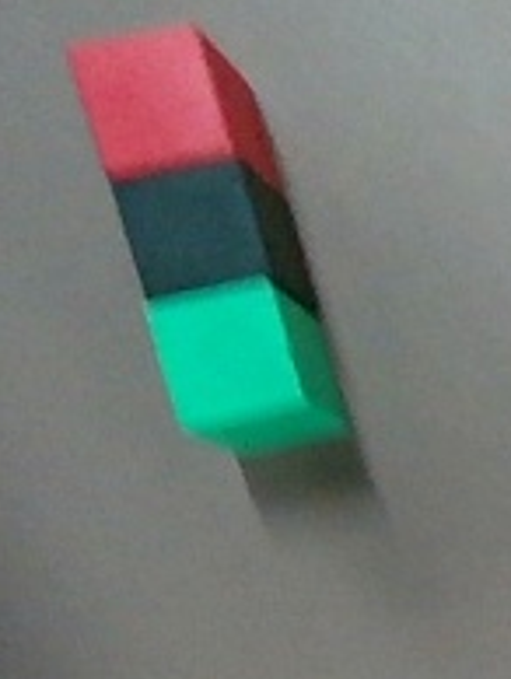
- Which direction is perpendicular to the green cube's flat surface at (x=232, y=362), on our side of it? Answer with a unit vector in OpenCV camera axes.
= [-0.37, -0.20, -0.91]
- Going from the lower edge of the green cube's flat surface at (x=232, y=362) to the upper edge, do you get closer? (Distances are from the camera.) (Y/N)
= N
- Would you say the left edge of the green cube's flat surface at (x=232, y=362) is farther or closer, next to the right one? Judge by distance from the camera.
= Farther.
